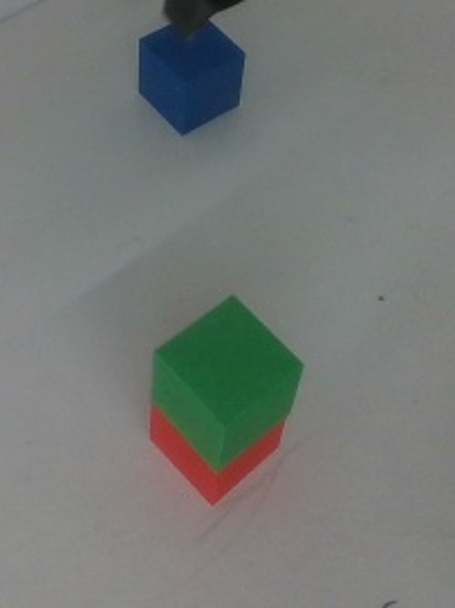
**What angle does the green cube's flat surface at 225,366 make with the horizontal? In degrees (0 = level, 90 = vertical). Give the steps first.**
Normal (right, down, forward): (0.04, -0.48, -0.88)
Up: (0.03, -0.55, -0.84)
Result: 4 degrees

